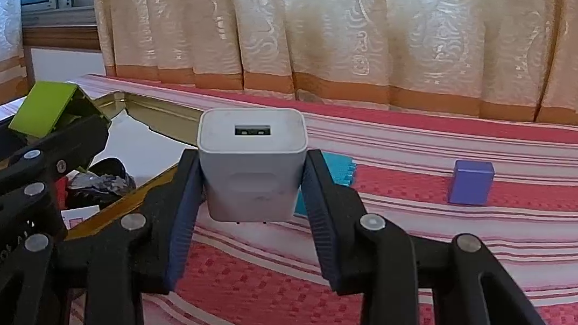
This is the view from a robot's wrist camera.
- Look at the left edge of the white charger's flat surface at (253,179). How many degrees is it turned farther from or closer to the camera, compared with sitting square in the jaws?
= Farther by 1°
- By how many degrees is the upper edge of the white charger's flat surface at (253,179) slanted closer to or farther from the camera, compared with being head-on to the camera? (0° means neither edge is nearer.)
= Closer by 41°
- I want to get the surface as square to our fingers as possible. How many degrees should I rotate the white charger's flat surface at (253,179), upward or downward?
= Turn it up by 8°
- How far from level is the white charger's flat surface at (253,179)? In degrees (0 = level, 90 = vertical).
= 83°
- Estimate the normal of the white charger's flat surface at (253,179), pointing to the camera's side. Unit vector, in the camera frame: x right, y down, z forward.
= (0.08, 0.62, -0.78)
